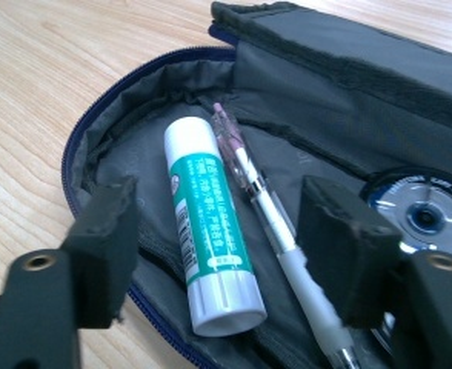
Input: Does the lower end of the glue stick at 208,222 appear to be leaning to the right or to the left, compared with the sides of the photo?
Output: Right.
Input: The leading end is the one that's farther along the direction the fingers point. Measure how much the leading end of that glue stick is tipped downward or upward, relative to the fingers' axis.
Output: Up by 34 degrees.
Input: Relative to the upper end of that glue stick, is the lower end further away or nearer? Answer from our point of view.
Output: Nearer.
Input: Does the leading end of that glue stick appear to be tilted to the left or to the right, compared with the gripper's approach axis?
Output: Left.
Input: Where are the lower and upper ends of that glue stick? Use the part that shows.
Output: 234,334 and 183,117
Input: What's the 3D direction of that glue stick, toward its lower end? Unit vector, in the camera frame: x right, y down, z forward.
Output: x=0.23, y=0.78, z=-0.59
